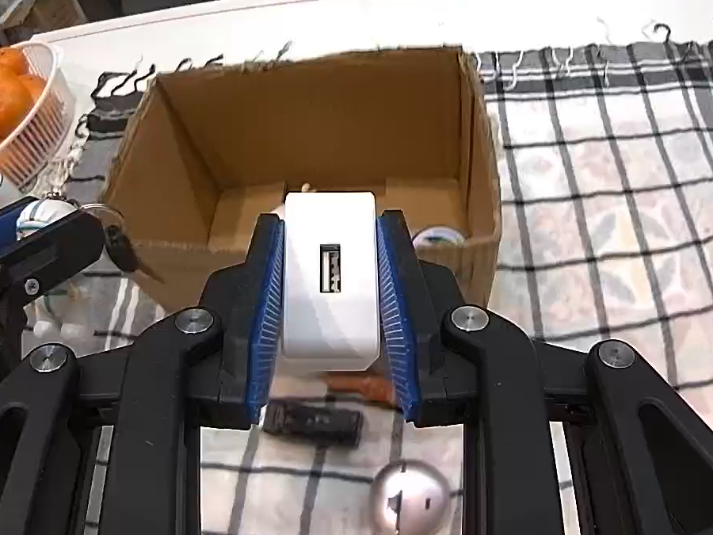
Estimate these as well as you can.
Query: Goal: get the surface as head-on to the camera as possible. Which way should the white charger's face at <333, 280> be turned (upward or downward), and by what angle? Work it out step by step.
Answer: Normal (right, down, forward): x=0.11, y=-0.14, z=-0.98
Result: Turn it downward by 6 deg
